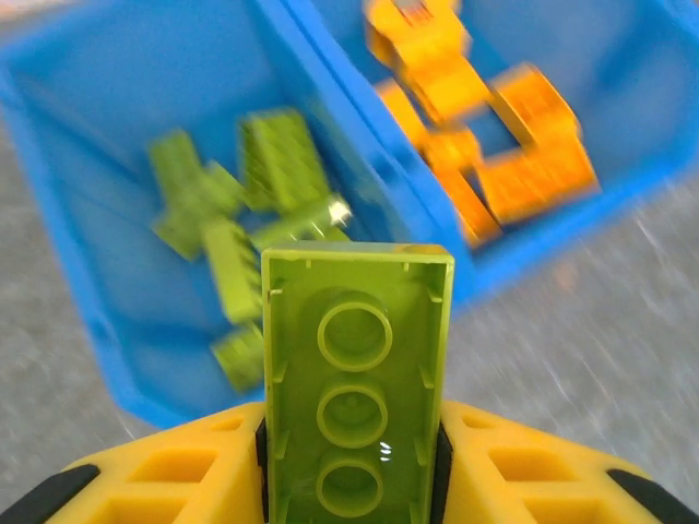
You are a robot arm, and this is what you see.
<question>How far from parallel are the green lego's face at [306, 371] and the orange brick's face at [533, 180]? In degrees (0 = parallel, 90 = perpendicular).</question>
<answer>18 degrees</answer>
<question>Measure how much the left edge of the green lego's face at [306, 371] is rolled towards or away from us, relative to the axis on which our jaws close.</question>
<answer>1 degree away</answer>
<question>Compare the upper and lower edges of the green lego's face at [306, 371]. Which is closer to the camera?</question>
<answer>upper</answer>
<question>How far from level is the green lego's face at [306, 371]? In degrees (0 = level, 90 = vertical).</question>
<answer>20 degrees</answer>
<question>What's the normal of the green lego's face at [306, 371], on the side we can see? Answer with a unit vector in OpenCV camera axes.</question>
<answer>[-0.02, 0.13, -0.99]</answer>
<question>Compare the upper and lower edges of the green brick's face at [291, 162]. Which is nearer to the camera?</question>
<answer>lower</answer>
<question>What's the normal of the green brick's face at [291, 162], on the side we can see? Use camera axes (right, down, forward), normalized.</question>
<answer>[0.15, -0.20, -0.97]</answer>
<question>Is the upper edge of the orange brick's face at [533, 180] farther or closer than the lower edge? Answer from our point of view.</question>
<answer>farther</answer>
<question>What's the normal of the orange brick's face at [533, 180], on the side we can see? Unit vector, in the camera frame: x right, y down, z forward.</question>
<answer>[-0.07, -0.17, -0.98]</answer>
